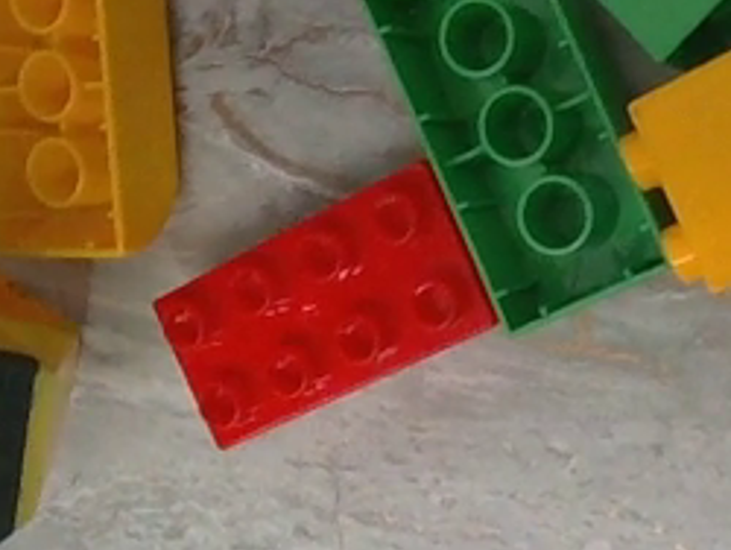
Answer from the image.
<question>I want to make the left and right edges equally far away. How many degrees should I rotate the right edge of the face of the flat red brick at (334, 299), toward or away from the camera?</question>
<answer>Turn it away from the camera by 28 degrees</answer>
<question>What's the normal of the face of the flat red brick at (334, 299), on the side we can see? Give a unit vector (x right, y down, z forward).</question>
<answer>(-0.43, 0.12, -0.89)</answer>
